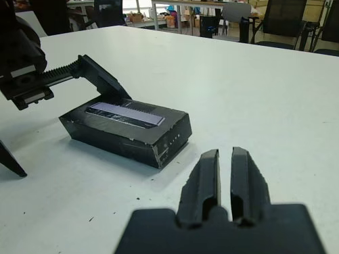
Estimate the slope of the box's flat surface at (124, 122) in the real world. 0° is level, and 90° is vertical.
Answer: 7°
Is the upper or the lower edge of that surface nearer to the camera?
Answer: the lower edge
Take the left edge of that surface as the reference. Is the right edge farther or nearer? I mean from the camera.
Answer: nearer
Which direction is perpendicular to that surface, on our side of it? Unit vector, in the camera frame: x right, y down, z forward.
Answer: (-0.20, -0.80, -0.57)
